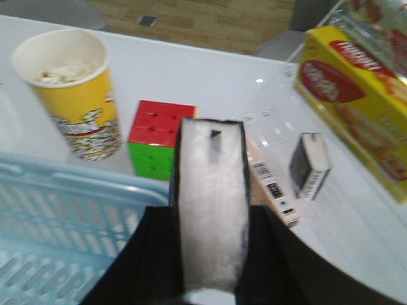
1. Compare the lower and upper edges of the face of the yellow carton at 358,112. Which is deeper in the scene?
The lower edge.
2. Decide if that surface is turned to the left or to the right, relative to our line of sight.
To the left.
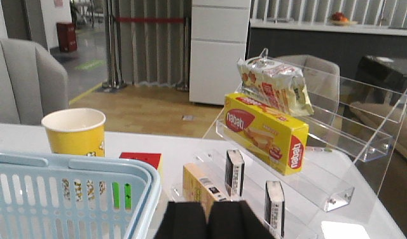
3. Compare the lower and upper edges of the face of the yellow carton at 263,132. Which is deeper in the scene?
The lower edge.
